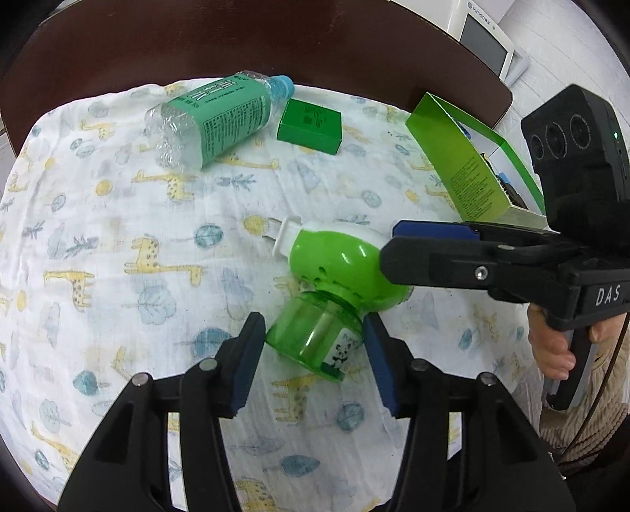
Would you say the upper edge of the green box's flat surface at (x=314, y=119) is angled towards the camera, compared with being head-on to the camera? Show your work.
Normal (right, down, forward): [0.31, -0.40, -0.86]
Result: no

